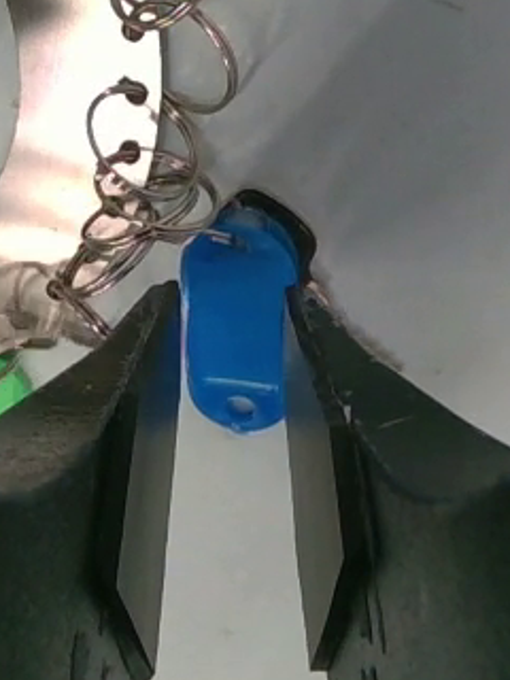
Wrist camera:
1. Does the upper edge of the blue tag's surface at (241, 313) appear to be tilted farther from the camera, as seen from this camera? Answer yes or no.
no
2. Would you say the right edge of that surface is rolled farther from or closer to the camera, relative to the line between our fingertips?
closer
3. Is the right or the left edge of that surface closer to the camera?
right
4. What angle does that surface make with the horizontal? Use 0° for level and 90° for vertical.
12°
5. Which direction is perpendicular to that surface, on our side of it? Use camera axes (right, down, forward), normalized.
(-0.19, 0.32, -0.93)
